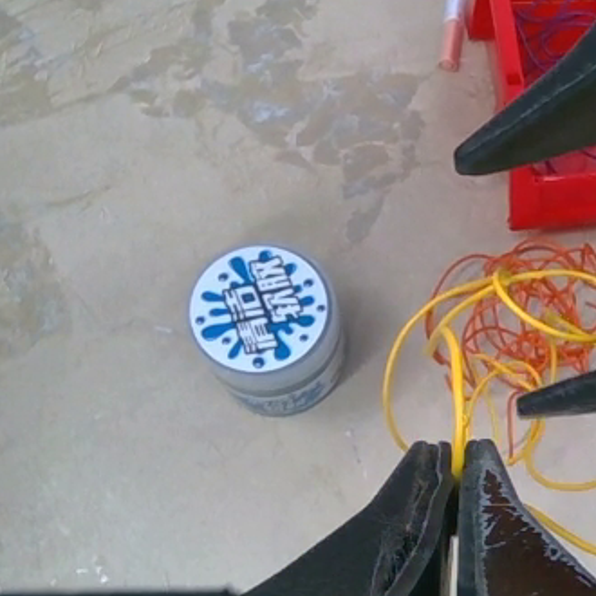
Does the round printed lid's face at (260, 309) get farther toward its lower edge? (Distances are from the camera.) no
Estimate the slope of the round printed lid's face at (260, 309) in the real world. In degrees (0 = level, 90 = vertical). 0°
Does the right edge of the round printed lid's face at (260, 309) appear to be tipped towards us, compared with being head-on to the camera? yes
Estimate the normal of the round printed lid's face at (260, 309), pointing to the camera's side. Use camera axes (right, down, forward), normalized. x=-0.11, y=-0.36, z=-0.93
